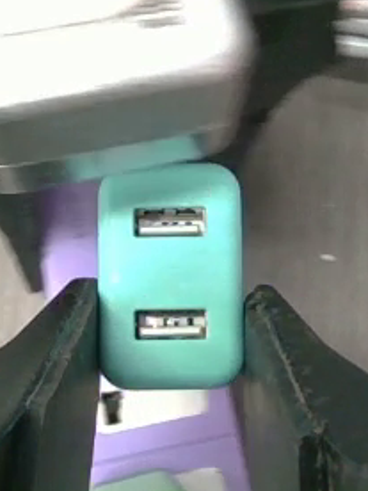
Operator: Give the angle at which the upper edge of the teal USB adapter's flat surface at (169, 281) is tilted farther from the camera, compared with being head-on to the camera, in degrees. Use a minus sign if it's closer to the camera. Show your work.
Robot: Normal (right, down, forward): x=-0.01, y=-0.08, z=-1.00
Result: 2
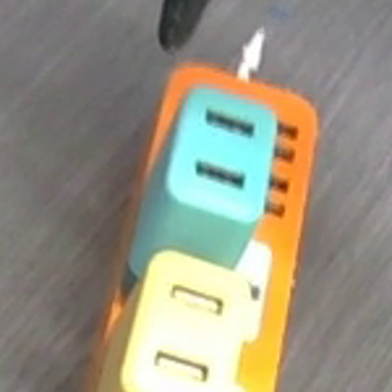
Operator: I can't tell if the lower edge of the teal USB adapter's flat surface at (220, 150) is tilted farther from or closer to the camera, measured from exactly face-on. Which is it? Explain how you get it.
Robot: Normal (right, down, forward): x=0.31, y=-0.63, z=-0.71
Result: Closer.
